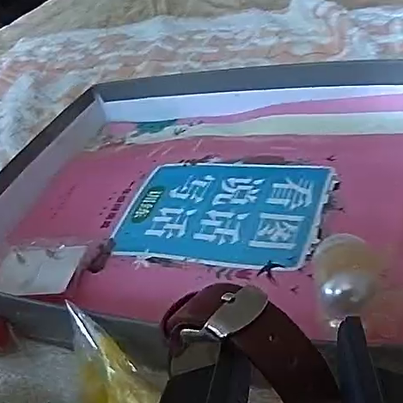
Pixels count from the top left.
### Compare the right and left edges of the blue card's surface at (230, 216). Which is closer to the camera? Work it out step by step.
Normal (right, down, forward): [-0.28, -0.75, -0.61]
Result: the right edge

